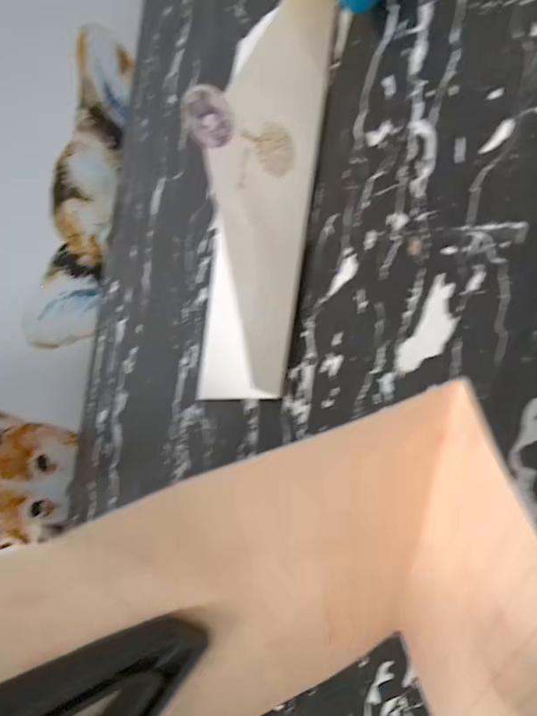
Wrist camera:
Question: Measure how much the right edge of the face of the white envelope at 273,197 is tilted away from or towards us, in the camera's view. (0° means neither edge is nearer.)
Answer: Away by 20 degrees

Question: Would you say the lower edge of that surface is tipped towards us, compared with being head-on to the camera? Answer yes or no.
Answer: Yes

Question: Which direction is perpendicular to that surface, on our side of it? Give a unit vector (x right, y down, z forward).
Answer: x=0.31, y=-0.08, z=-0.95

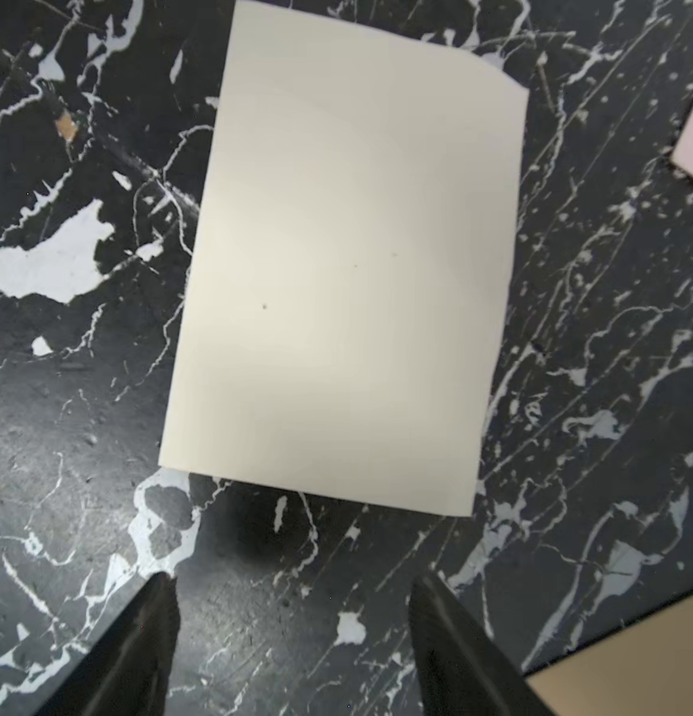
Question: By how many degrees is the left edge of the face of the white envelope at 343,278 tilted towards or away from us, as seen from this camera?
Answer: Towards by 13 degrees

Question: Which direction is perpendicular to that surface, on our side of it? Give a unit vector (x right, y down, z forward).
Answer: x=0.22, y=-0.03, z=-0.97

